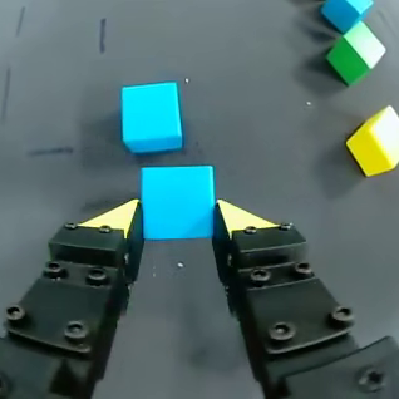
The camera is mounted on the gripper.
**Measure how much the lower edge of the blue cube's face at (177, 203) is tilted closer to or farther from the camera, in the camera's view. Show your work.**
Normal (right, down, forward): [0.06, 0.00, -1.00]
Result: Farther from the camera by 1°.

